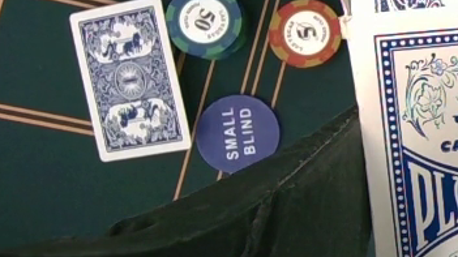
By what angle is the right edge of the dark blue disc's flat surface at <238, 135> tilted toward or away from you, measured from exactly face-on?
toward me by 18 degrees
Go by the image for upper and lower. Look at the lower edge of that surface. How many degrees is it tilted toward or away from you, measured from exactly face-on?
away from me by 10 degrees
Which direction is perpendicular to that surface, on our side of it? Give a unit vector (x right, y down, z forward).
x=-0.32, y=0.15, z=-0.93
